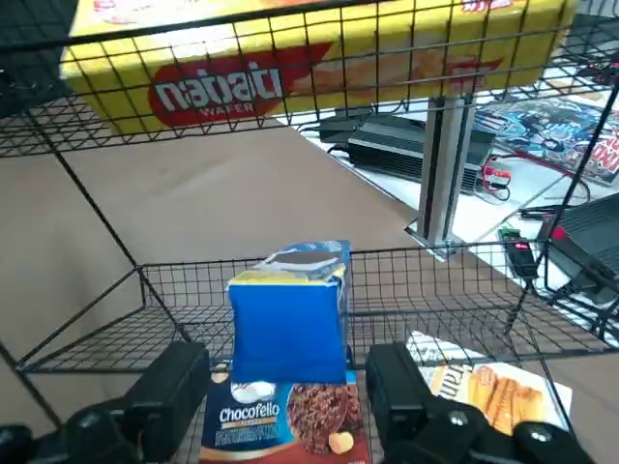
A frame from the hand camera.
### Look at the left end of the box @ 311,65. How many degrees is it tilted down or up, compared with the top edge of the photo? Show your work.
Ends: left 69,98; right 570,31
Result: Down by 8 degrees.

